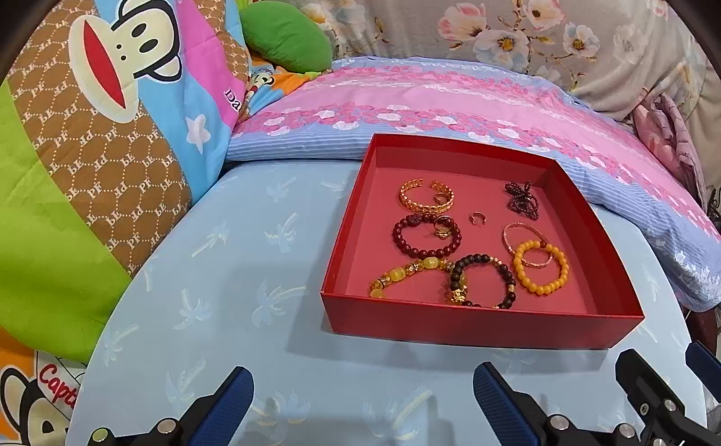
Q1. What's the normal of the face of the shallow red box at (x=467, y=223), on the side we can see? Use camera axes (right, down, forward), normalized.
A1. (-0.06, -0.76, -0.64)

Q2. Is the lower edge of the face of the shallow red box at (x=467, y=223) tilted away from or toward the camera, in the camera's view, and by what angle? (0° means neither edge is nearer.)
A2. 51 degrees toward.

